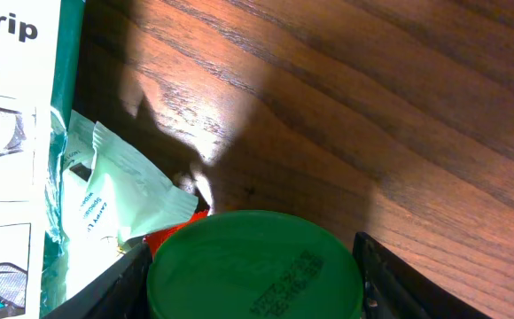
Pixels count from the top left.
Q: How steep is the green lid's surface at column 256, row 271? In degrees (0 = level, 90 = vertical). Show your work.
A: Normal (right, down, forward): (0.09, -0.80, -0.60)
Up: (-0.12, 0.32, -0.94)
Result: 73 degrees.
